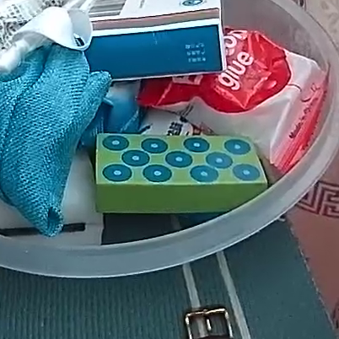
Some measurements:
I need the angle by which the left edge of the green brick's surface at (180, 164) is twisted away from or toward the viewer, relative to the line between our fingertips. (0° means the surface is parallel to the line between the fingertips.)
6° toward the viewer
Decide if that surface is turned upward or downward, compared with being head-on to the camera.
Upward
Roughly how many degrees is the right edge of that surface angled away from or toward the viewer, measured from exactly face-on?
9° away from the viewer
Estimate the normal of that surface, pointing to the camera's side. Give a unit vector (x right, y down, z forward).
x=0.09, y=-0.75, z=-0.65
